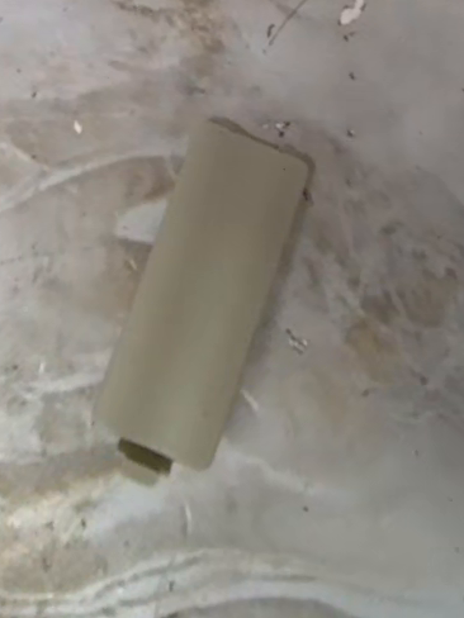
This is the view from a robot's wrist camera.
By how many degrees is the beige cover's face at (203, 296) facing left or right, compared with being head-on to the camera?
3 degrees left

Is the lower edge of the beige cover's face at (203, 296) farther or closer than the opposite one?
farther

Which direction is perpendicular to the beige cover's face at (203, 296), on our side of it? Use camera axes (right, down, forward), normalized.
x=-0.02, y=0.23, z=-0.97

